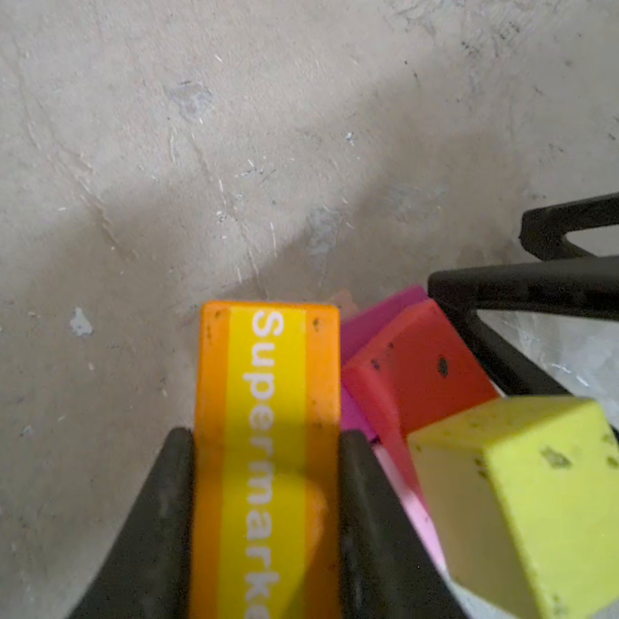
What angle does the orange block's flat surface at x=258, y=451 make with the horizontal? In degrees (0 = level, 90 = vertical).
10 degrees
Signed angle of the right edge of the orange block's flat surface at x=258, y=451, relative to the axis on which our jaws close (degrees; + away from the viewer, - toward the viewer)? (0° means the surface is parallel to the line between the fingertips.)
3
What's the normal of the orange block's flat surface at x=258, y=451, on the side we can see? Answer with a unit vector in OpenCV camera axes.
(0.15, -0.14, -0.98)
